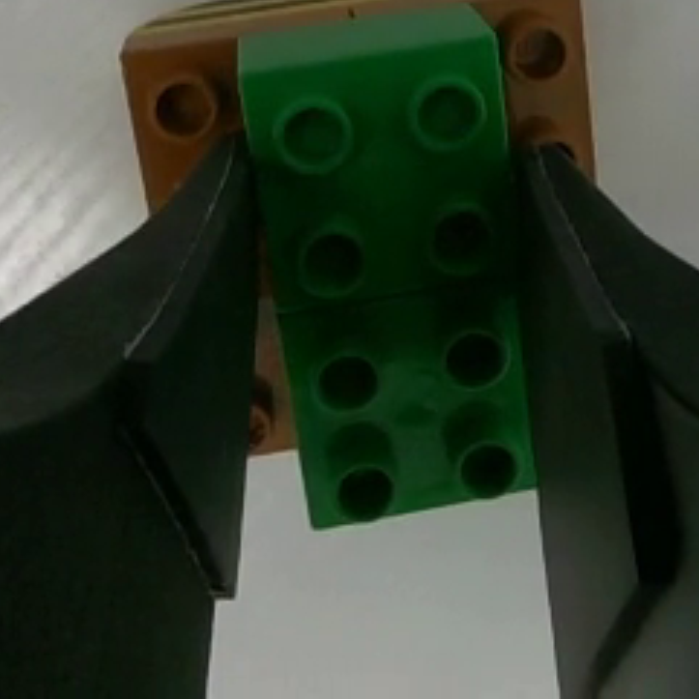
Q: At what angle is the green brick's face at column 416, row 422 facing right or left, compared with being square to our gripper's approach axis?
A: right by 5°
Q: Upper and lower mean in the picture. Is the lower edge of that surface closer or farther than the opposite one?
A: farther
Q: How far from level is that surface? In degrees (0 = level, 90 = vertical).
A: 7°
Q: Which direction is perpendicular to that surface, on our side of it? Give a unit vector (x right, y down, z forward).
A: (0.03, 0.49, -0.87)
